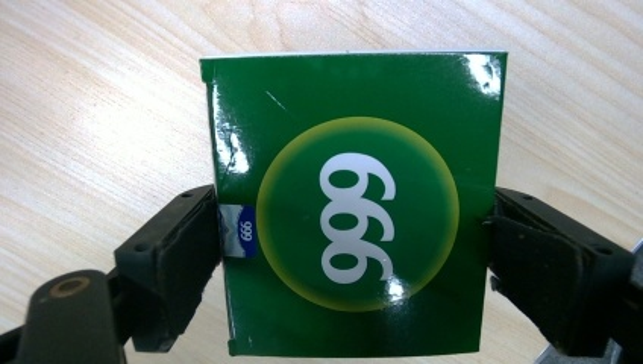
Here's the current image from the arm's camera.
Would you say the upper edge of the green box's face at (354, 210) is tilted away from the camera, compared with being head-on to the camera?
no
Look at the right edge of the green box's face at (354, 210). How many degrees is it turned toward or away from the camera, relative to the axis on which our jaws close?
0°
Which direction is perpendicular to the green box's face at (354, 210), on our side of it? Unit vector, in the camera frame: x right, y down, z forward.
[0.00, 0.23, -0.97]
